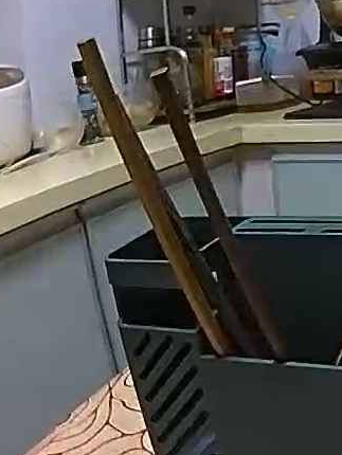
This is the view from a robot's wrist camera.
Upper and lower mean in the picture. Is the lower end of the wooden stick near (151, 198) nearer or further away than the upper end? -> further away
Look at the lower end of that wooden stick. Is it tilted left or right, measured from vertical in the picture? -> right
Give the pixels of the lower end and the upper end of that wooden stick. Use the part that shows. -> (227, 355) and (86, 38)
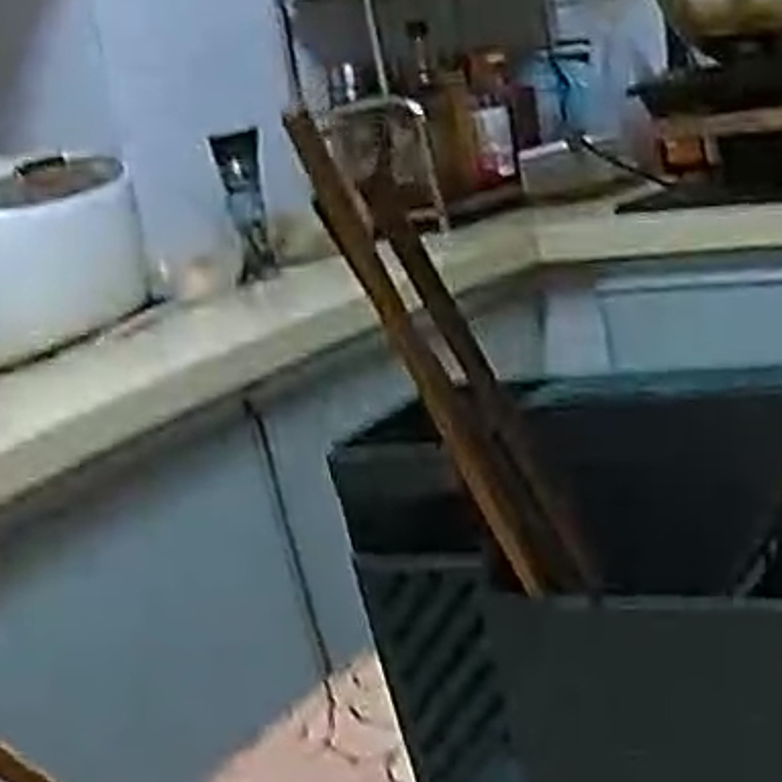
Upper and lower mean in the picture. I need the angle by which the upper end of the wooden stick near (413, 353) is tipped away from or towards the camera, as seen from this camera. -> towards by 26°
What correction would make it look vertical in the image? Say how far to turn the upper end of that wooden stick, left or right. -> turn it right by 28°
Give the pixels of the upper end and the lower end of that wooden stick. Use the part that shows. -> (290, 111) and (543, 594)
